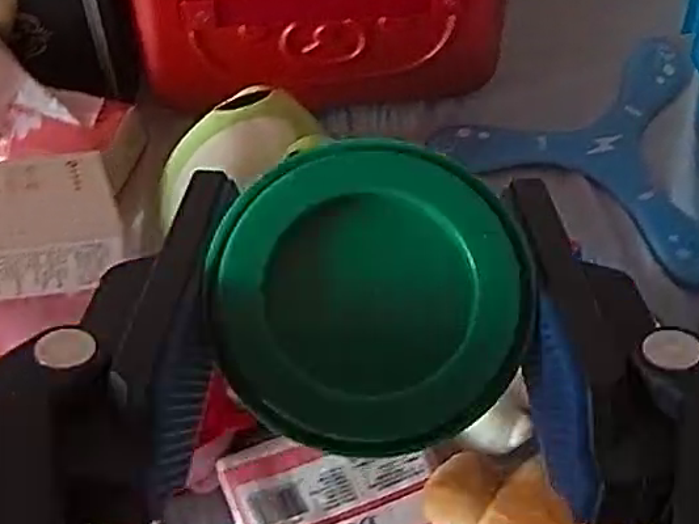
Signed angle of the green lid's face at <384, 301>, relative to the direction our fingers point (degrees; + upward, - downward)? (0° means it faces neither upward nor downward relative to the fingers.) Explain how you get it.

Normal (right, down, forward): (-0.08, 0.07, -0.99)
Fingers: (0.00, -0.56, 0.83)
Result: 30

